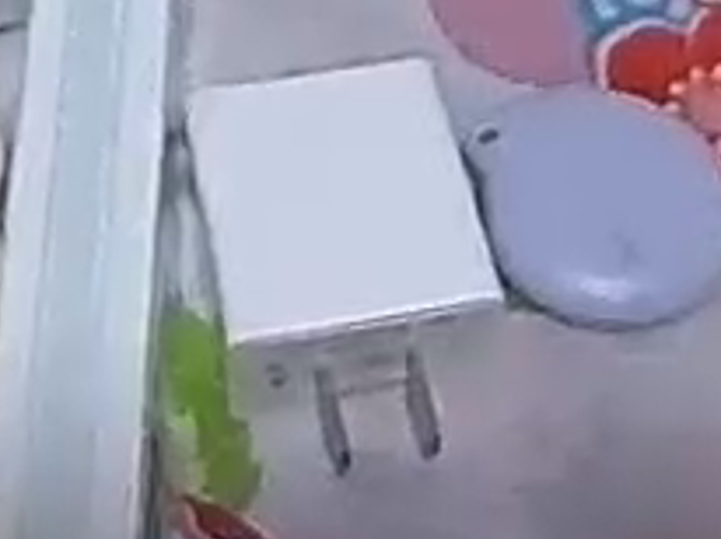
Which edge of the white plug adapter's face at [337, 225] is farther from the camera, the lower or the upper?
Upper.

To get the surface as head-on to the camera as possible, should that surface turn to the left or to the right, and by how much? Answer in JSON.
{"turn": "left", "degrees": 1}

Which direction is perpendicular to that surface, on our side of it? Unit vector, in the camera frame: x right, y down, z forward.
(0.02, -0.51, -0.86)

